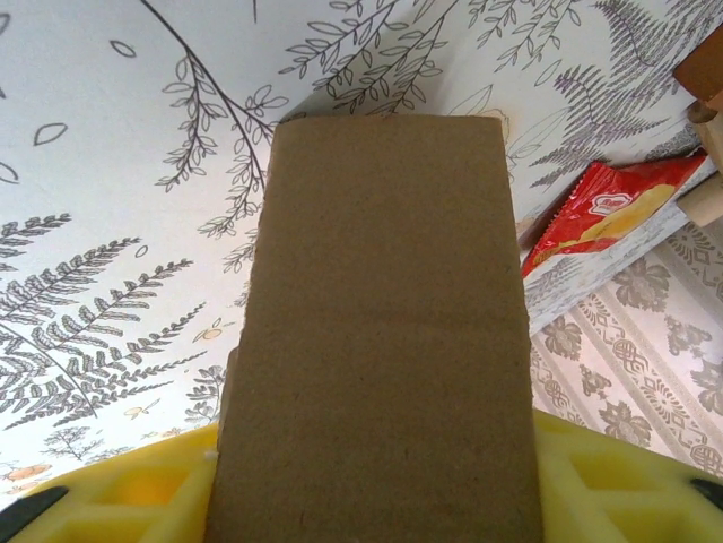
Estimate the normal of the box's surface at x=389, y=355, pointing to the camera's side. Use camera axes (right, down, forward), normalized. (0.00, -0.36, -0.93)
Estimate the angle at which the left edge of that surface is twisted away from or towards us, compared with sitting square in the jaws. 2° towards
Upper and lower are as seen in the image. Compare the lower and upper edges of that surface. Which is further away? Upper
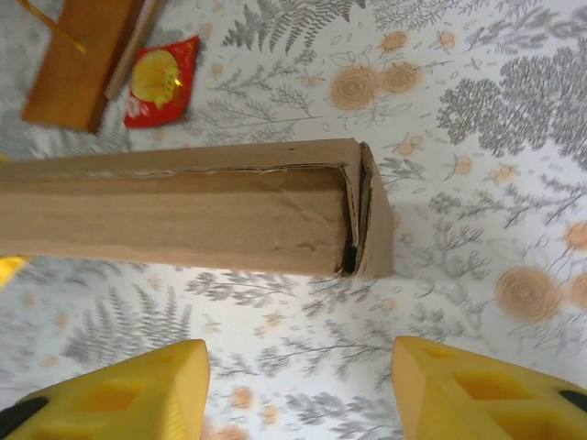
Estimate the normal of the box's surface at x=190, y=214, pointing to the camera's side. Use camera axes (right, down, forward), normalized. (-0.37, 0.09, -0.92)
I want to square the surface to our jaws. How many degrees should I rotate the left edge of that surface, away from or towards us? Turn it 22° towards us
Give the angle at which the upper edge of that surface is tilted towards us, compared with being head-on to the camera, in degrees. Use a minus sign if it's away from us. 5
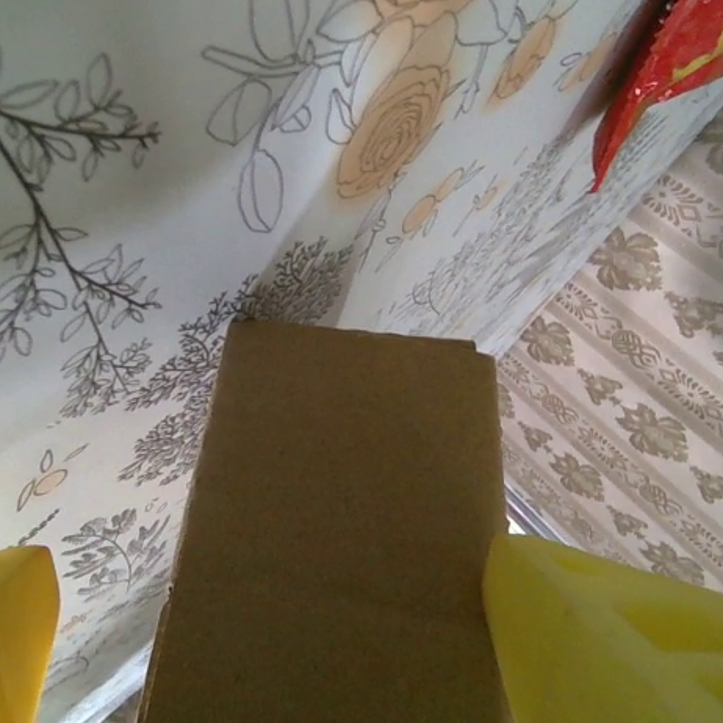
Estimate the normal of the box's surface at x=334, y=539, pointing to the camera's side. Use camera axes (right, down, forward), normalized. (0.21, -0.49, -0.85)
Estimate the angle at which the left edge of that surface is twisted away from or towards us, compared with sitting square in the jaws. 5° towards
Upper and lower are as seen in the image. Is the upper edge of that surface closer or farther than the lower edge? Farther
